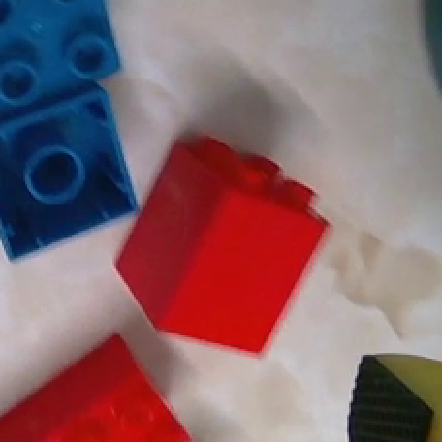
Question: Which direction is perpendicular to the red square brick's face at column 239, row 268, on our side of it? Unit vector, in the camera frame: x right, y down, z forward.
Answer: x=0.41, y=0.43, z=-0.80

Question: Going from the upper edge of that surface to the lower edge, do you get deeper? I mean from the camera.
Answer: Yes

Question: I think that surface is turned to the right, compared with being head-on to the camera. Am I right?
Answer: Yes

